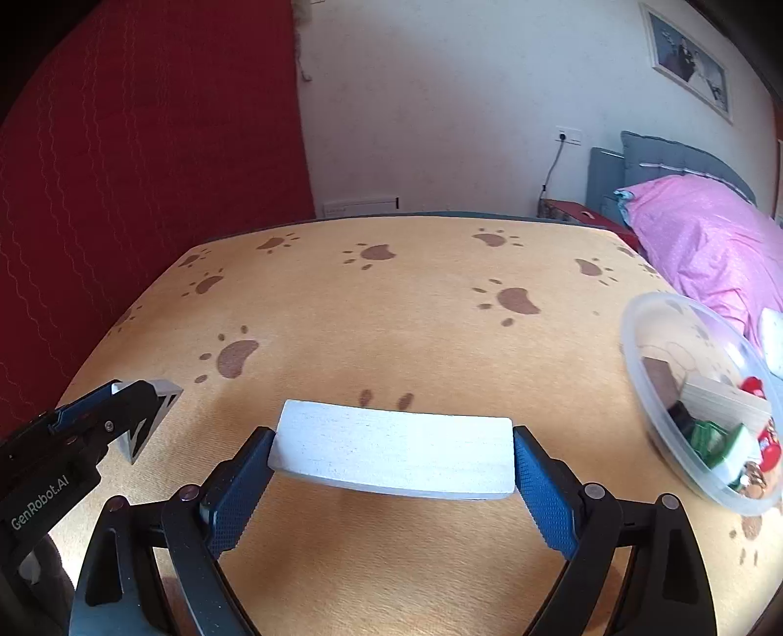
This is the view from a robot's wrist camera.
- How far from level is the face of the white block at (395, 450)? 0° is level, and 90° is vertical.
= 11°
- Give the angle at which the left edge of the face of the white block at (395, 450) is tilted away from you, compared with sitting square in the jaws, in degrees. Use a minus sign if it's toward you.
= 1
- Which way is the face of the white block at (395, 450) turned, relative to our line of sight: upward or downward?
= up
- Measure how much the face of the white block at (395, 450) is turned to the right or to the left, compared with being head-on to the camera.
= 1° left
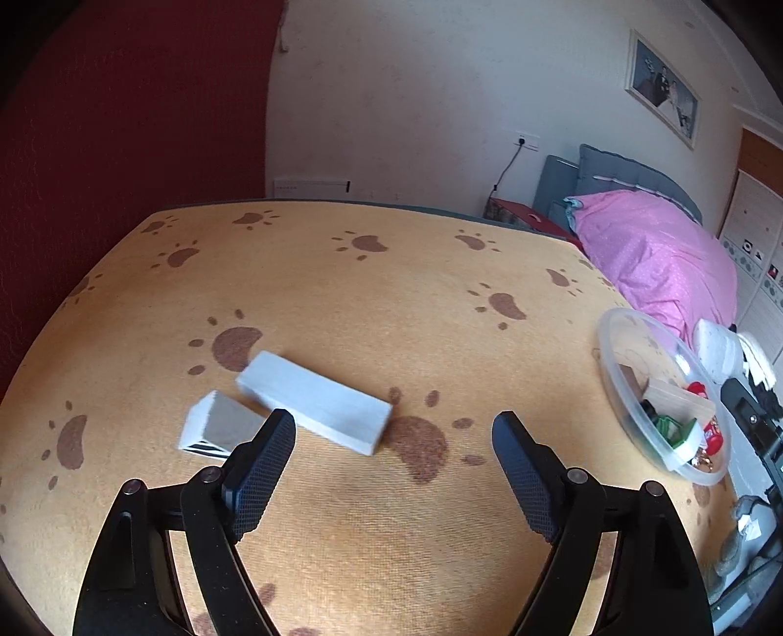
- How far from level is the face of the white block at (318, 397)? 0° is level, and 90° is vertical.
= 1°
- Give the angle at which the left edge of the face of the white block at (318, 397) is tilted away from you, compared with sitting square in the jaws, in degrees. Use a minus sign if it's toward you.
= -8
